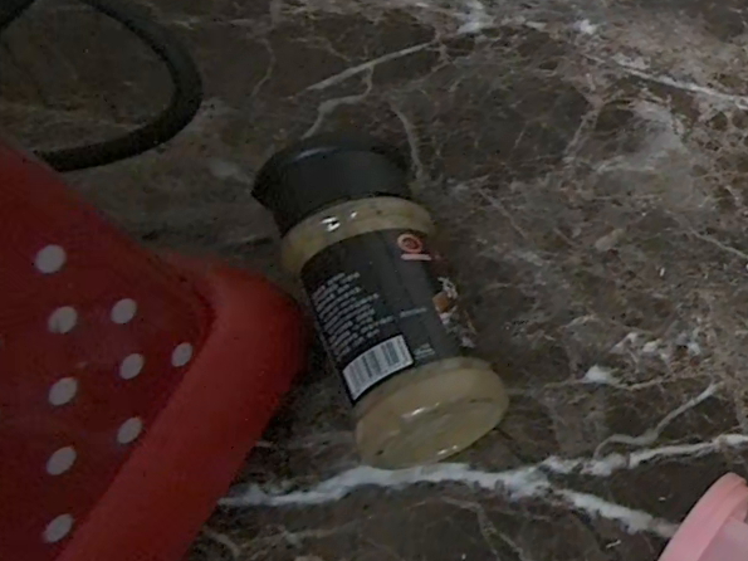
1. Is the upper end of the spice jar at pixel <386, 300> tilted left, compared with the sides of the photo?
Yes
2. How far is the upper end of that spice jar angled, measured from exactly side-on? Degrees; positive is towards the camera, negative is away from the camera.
-30
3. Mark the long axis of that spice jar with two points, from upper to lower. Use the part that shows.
<321, 136> and <448, 456>
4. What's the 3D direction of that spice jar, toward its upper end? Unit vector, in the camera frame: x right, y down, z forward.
(-0.28, -0.81, 0.51)
